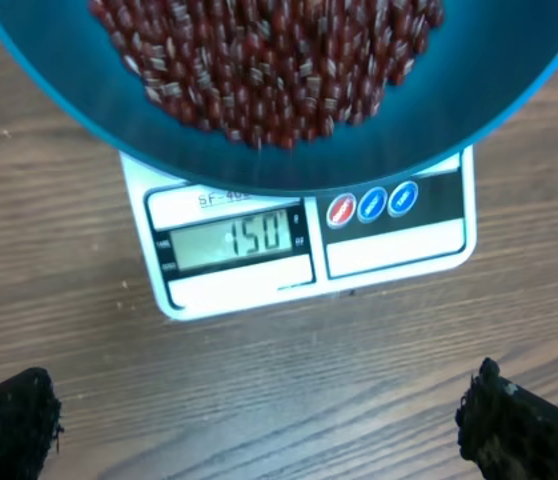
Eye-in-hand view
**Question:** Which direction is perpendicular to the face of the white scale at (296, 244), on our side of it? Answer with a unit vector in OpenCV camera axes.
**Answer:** x=0.11, y=0.25, z=-0.96

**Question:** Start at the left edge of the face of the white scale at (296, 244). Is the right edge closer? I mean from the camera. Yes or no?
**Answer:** no

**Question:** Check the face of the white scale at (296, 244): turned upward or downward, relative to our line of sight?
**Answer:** downward

